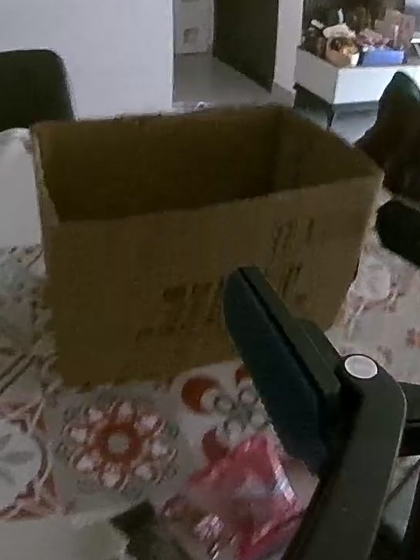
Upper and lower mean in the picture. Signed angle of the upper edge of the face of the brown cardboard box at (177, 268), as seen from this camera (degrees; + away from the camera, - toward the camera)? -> -43
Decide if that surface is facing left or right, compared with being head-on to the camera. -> right
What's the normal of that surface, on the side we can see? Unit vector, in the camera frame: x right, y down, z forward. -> x=0.35, y=0.67, z=-0.66
